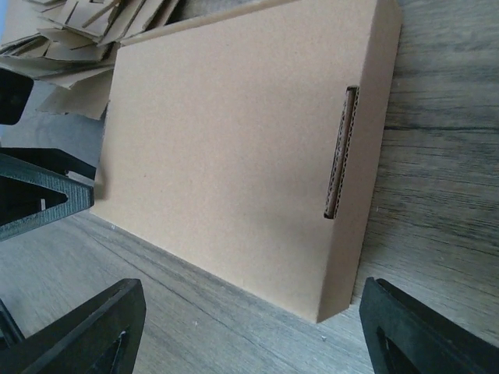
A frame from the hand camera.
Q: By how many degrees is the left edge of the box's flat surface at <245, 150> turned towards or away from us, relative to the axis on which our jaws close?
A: 38° away from us
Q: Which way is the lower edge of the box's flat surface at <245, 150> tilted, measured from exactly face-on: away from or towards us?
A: Towards us
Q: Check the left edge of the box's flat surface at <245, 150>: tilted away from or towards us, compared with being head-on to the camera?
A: Away from us
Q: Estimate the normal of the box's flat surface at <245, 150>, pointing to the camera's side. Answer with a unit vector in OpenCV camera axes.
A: [-0.62, -0.09, -0.78]
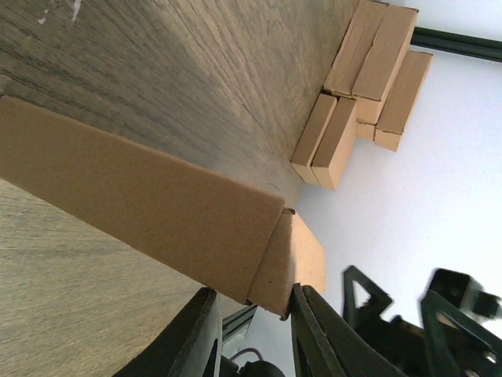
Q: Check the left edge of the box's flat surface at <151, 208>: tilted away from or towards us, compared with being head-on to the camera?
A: Away from us
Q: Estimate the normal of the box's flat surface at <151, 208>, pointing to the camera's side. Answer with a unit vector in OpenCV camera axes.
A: [-0.25, -0.25, -0.93]
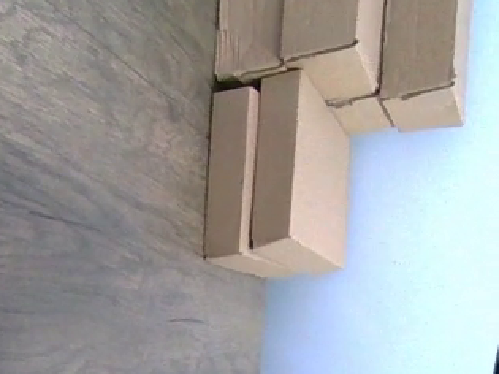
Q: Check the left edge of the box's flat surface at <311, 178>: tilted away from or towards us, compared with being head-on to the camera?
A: Towards us
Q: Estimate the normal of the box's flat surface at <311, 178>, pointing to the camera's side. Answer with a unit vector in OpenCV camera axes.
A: [0.95, -0.06, -0.32]
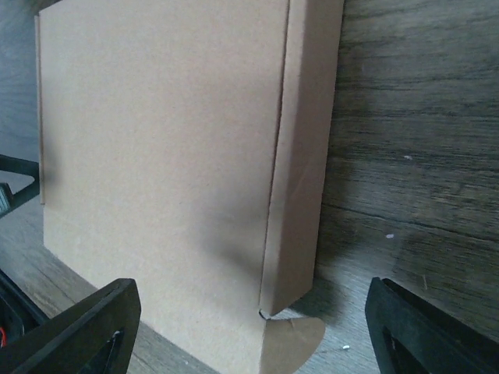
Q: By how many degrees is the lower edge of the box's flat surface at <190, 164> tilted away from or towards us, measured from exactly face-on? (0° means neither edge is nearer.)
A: 0°
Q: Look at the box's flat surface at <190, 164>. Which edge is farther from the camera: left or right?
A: The left edge
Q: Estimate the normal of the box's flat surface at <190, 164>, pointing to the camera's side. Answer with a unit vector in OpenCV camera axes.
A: [-0.59, 0.06, -0.80]
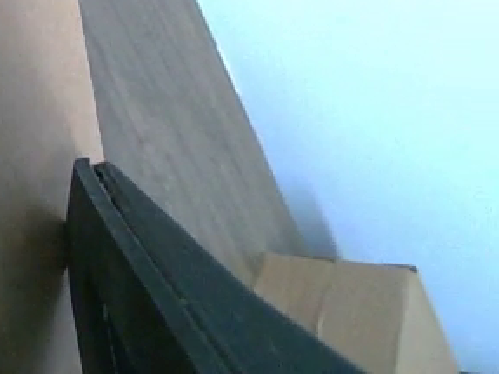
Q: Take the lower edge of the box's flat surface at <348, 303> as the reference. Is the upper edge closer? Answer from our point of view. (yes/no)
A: No
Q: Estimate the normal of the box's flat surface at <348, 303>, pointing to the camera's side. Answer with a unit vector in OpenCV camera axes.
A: [-0.26, -0.82, -0.52]
